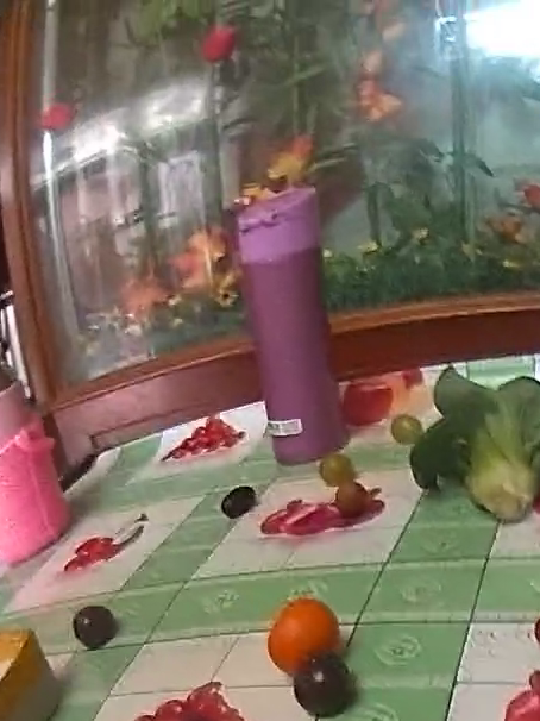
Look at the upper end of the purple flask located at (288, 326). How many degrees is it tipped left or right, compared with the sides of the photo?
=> 9° left
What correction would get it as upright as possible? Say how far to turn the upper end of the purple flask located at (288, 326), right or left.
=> turn it 1° right
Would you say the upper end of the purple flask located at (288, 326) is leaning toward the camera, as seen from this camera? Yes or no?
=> yes
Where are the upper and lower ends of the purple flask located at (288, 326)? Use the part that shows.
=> (271, 193) and (313, 461)
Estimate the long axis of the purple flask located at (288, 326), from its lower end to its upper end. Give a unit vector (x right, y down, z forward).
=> [-0.23, -0.96, -0.17]
